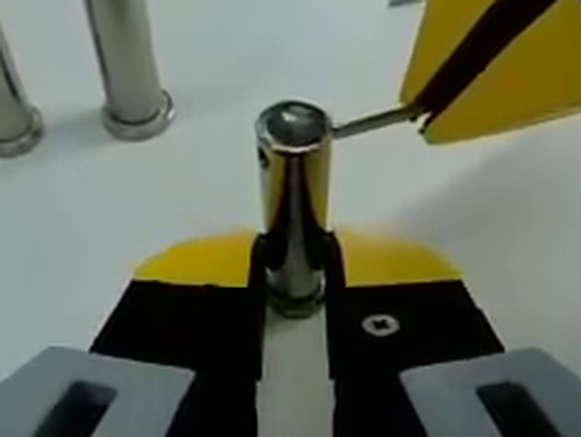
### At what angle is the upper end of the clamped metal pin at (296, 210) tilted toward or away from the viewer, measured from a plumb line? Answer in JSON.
{"direction": "away", "degrees": 5}

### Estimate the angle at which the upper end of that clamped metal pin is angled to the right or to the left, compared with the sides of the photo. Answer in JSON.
{"direction": "none", "degrees": 0}

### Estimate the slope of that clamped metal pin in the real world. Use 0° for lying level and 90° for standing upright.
85°

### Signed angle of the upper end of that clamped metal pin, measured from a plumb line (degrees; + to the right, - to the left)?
-1

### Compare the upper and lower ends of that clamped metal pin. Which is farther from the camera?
lower

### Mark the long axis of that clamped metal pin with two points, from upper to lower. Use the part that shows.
(295, 101) and (296, 317)

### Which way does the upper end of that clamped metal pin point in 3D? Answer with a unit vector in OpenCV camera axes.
x=-0.01, y=-0.65, z=-0.76

